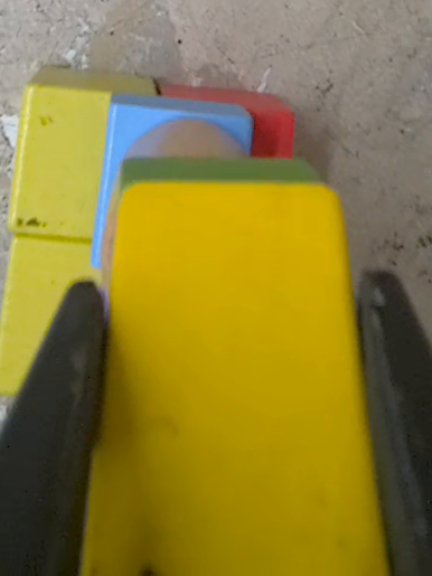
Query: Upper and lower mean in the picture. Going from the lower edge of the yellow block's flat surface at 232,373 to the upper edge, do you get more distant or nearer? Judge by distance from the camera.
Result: More distant.
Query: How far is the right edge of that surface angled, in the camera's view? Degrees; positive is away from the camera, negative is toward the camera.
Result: 0
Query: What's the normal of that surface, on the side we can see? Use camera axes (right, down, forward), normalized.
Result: [-0.02, -0.28, -0.96]
